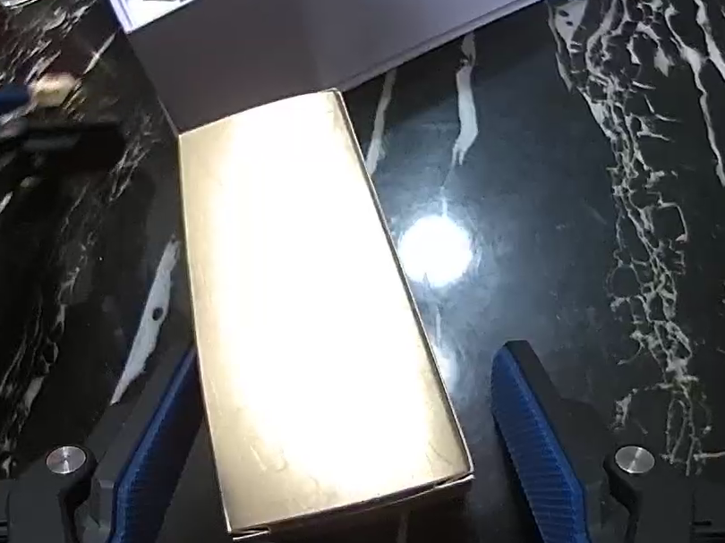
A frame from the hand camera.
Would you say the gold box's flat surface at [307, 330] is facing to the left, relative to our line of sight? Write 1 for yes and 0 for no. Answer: 1
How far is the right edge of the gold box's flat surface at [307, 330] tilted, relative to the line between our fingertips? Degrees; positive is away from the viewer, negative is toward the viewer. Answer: -8
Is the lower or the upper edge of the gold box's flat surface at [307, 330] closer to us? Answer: Lower
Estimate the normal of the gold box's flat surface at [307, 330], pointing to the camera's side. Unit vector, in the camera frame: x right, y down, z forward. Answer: x=-0.12, y=-0.46, z=-0.88
